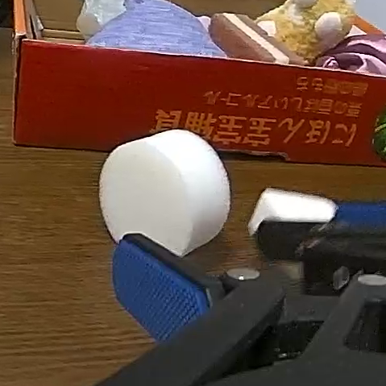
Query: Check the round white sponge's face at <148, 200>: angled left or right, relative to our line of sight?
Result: left
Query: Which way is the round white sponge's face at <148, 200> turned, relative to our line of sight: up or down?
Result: down
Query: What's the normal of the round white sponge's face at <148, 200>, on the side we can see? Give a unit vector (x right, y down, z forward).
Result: [-0.56, 0.26, -0.79]
